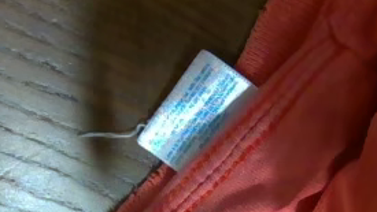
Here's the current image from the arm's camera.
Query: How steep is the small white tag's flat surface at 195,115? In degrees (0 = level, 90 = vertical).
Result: 3 degrees.
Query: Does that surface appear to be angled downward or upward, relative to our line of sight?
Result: Downward.
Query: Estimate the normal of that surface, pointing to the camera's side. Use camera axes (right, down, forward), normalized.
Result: [0.08, 0.16, -0.98]
